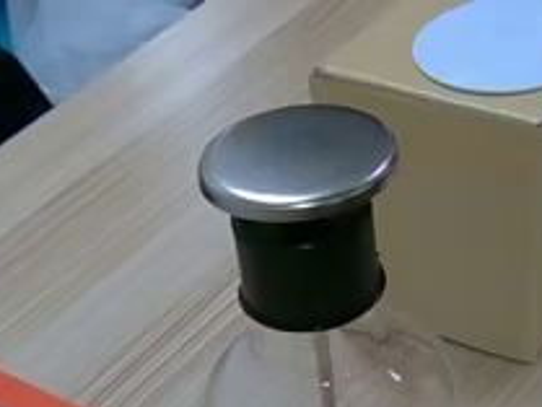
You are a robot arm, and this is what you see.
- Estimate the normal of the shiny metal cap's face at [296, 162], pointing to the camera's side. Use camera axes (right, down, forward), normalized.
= (-0.13, -0.84, -0.52)
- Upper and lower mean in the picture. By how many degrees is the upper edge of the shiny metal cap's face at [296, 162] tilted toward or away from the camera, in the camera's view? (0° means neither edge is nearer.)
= Away from the camera by 60 degrees.
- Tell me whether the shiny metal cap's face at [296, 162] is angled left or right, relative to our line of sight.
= Left.
